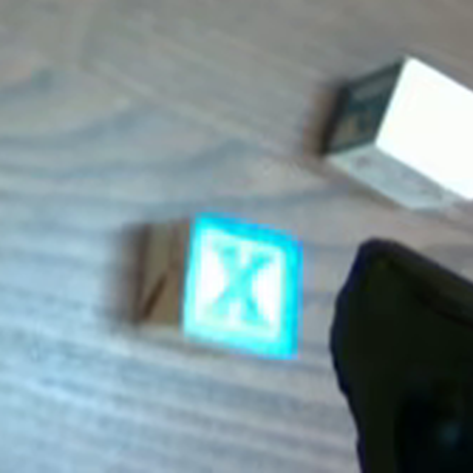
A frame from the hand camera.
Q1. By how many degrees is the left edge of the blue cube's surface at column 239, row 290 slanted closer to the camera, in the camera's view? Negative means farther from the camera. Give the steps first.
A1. Normal (right, down, forward): x=0.44, y=-0.10, z=-0.89
Result: 26

